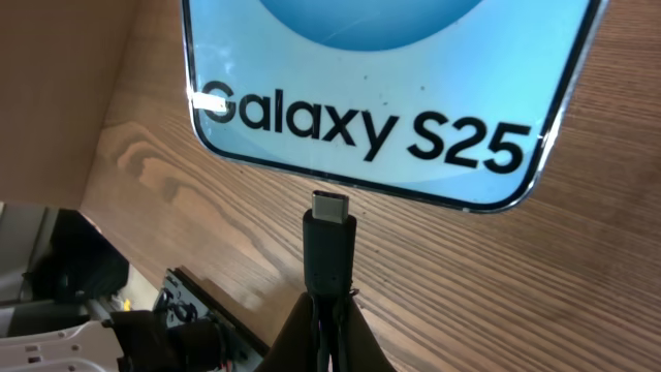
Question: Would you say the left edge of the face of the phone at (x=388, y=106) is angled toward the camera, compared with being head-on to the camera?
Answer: no

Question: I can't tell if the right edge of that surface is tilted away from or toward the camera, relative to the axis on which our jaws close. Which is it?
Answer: toward

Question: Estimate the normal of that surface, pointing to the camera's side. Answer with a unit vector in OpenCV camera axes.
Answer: (-0.34, 0.31, -0.89)

